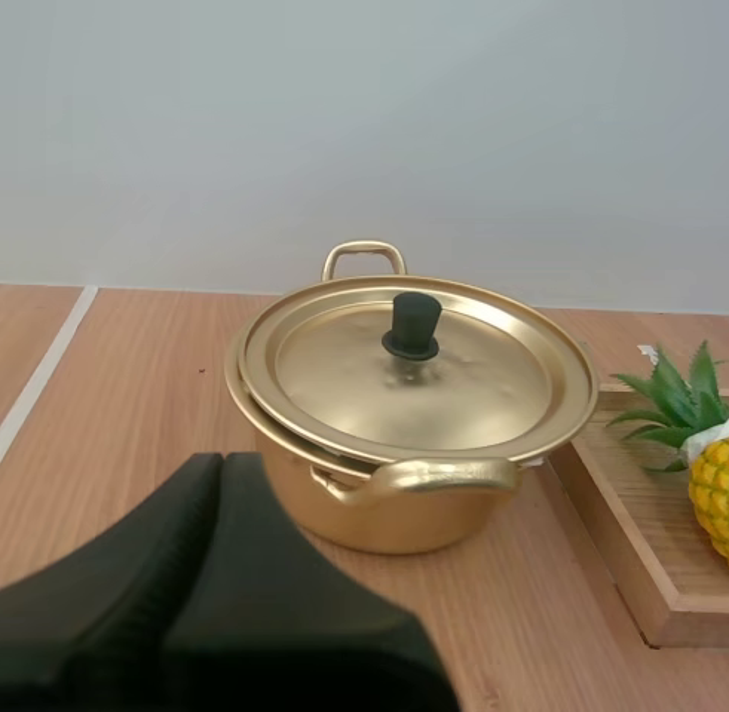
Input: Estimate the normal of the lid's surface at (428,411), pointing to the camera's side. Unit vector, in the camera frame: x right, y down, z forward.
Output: x=0.07, y=-0.83, z=-0.55
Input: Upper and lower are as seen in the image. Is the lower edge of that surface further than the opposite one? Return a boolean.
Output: False
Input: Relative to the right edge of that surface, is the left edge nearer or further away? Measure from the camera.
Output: Nearer.
